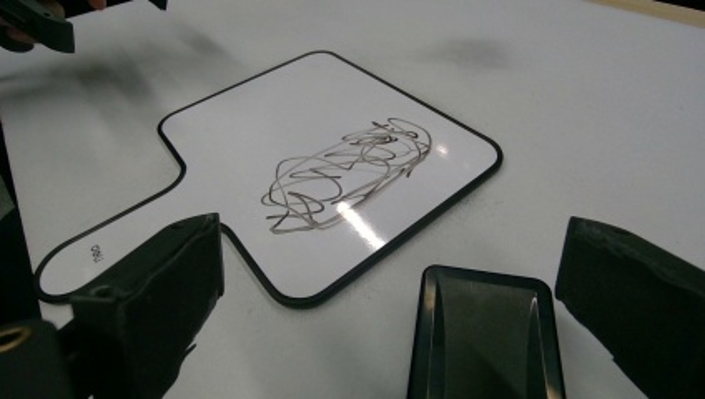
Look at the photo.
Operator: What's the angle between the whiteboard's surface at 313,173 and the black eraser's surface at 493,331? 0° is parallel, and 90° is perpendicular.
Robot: 4 deg
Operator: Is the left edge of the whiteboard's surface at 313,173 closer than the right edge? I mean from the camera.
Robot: no
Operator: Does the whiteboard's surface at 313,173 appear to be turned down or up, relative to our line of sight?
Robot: up
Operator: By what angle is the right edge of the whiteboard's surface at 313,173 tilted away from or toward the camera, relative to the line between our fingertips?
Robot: toward by 6 deg
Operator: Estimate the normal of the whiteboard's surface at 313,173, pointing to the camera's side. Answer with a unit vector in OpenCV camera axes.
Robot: (-0.09, -0.66, -0.75)
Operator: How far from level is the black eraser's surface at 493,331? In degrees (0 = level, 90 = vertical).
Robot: 4 deg
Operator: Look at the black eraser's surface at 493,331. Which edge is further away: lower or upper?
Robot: upper
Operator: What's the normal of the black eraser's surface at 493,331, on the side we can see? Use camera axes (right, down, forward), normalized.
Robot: (-0.08, -0.61, -0.79)
